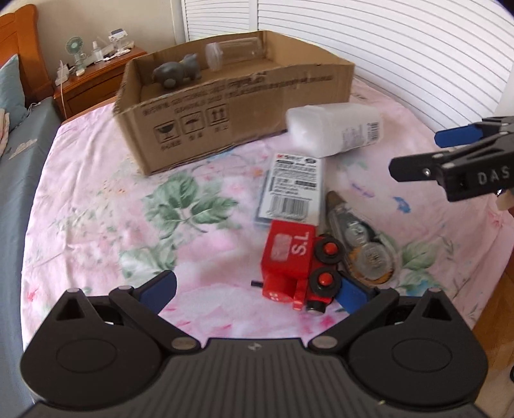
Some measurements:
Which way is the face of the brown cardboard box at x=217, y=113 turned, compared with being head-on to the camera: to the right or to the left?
right

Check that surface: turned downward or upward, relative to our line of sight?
down

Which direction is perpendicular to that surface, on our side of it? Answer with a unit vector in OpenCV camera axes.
x=0.41, y=0.72, z=-0.56

